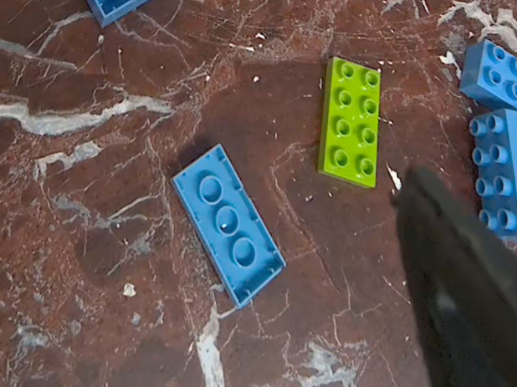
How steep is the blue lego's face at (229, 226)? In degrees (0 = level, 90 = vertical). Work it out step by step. Normal (right, down, forward): (0.34, -0.06, -0.94)
Up: (0.33, -0.05, -0.94)
Result: 1 deg
